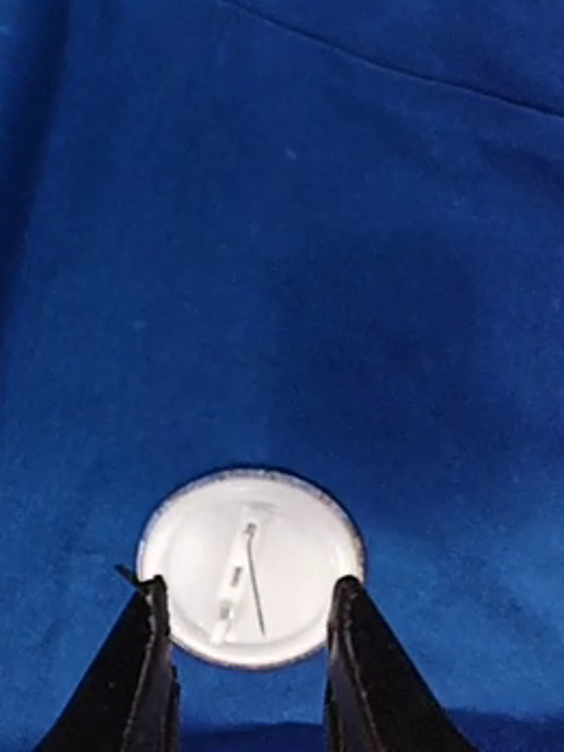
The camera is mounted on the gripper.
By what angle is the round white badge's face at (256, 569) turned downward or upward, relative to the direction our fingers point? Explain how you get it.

Normal (right, down, forward): (0.00, 0.17, -0.99)
Fingers: (-0.06, -0.59, 0.81)
Result: Up by 26°

